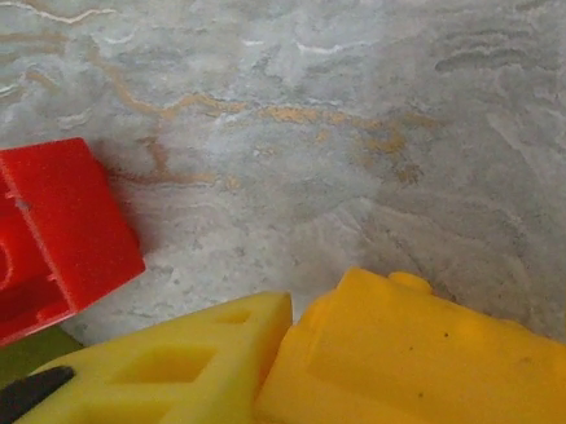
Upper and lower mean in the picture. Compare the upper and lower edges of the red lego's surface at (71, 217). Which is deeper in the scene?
The upper edge
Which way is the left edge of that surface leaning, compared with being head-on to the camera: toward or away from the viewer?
Toward the viewer
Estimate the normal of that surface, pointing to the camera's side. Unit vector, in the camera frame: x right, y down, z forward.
[0.83, -0.34, -0.45]
